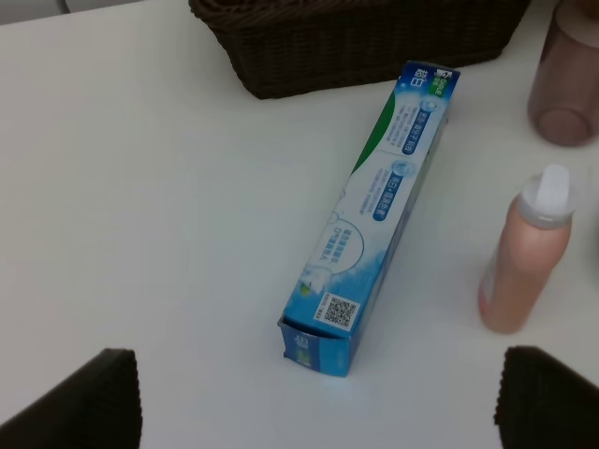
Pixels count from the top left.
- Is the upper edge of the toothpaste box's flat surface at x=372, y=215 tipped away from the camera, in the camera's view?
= yes
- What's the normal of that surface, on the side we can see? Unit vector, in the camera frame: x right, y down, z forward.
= x=-0.06, y=-0.59, z=-0.80
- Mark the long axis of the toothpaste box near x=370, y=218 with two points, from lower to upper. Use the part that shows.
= x=308, y=367 and x=434, y=62
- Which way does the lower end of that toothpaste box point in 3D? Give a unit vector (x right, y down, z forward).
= x=-0.38, y=0.76, z=-0.53
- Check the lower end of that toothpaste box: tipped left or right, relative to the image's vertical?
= left
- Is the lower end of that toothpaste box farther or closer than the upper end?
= closer
